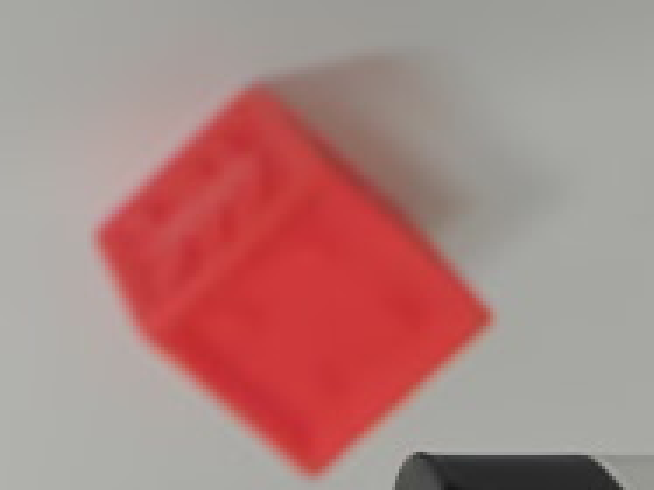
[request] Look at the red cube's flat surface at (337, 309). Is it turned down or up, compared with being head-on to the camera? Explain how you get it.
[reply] Normal (right, down, forward): x=0.32, y=0.38, z=-0.87
Result: Down.
